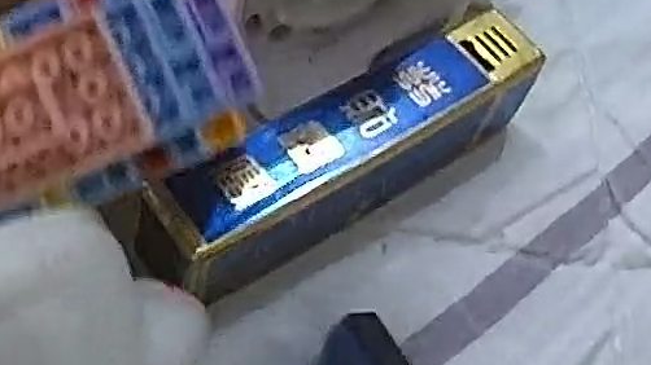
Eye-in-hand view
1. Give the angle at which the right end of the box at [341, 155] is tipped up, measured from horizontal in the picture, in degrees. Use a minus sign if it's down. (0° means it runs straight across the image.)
30
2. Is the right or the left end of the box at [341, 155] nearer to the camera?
the left end
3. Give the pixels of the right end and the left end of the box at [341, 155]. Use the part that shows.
[533, 38] and [144, 265]
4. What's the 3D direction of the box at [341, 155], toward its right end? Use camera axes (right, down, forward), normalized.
(0.77, -0.44, 0.47)
